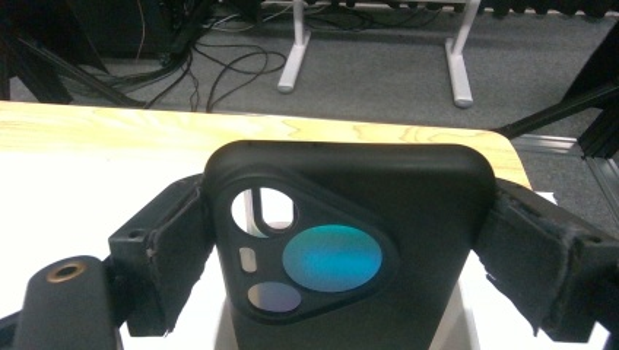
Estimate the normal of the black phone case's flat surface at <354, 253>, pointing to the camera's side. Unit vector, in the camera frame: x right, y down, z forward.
x=-0.02, y=0.43, z=-0.90

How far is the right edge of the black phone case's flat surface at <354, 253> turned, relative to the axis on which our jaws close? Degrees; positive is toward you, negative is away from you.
2

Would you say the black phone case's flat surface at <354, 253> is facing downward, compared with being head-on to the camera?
yes

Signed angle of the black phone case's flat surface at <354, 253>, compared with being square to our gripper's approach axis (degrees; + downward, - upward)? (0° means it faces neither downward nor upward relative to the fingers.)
7

